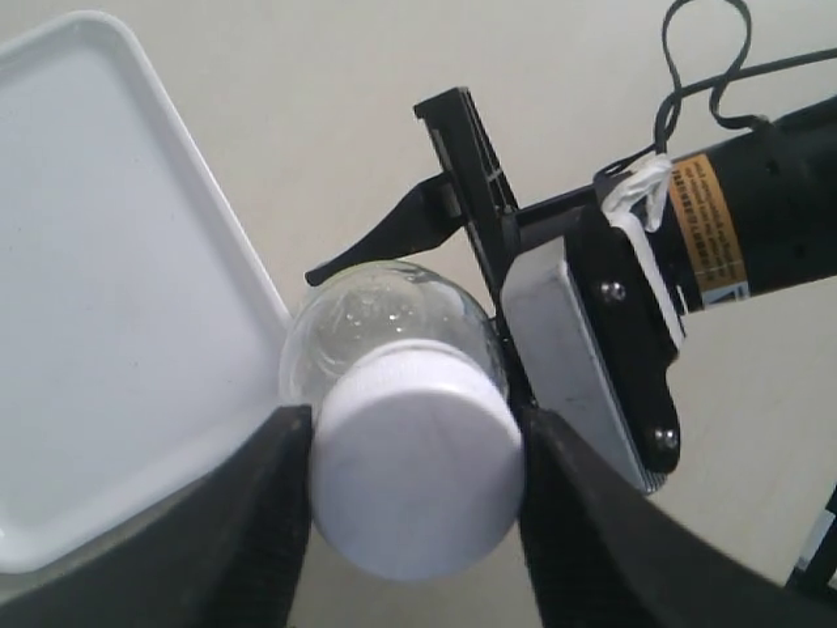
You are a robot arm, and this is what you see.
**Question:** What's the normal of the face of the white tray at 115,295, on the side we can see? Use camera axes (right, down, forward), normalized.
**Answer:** x=0.07, y=-0.09, z=-0.99

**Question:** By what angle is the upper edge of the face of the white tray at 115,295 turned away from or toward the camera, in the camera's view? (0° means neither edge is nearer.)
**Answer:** 8° away from the camera

